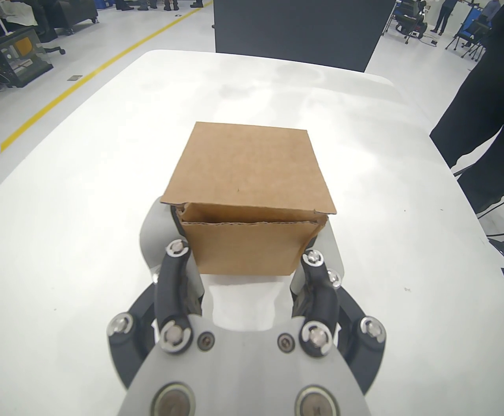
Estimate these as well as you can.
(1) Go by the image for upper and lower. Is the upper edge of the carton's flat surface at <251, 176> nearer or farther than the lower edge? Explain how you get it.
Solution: Normal (right, down, forward): [0.09, -0.65, -0.75]
Result: Farther
